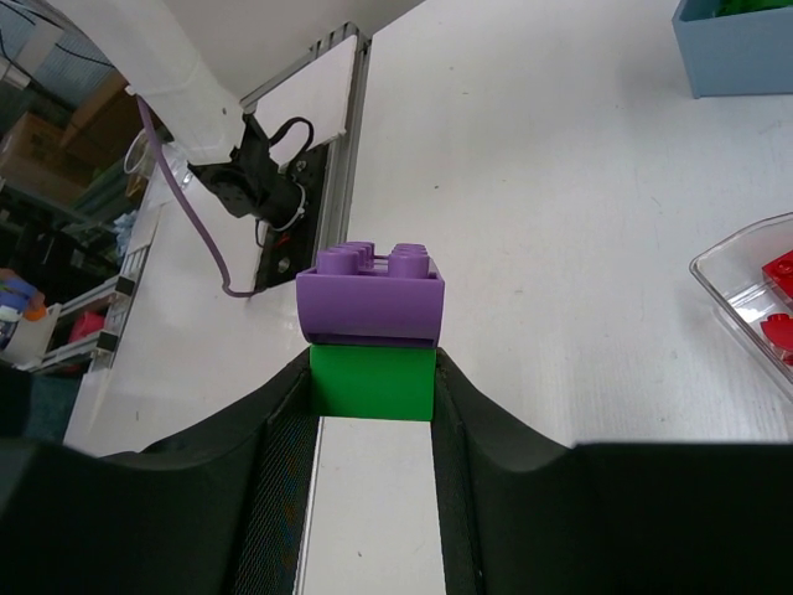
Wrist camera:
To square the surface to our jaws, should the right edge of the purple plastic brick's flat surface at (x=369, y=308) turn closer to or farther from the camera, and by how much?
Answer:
turn it farther from the camera by 4 deg
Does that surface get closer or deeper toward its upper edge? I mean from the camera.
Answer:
closer
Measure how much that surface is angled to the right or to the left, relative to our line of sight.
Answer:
left by 8 deg
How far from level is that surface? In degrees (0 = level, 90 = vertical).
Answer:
57 deg
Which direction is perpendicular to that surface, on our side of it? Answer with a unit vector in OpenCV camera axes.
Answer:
x=-0.08, y=0.41, z=-0.91
